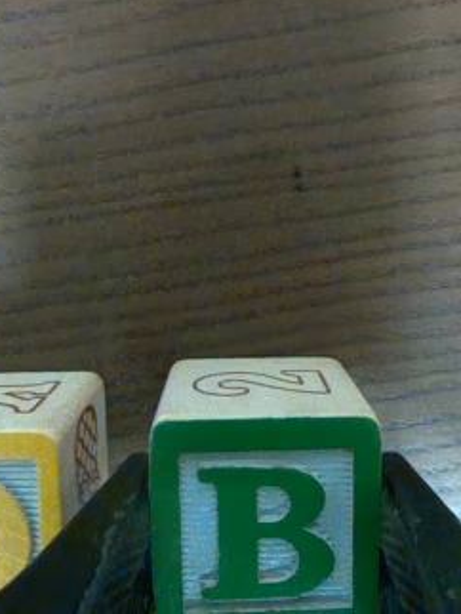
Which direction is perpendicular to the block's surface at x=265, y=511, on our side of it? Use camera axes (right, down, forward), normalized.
x=0.01, y=0.06, z=-1.00
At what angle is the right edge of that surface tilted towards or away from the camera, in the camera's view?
4 degrees away from the camera.
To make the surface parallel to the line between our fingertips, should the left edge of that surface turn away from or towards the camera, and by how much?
Turn it 3 degrees away from the camera.
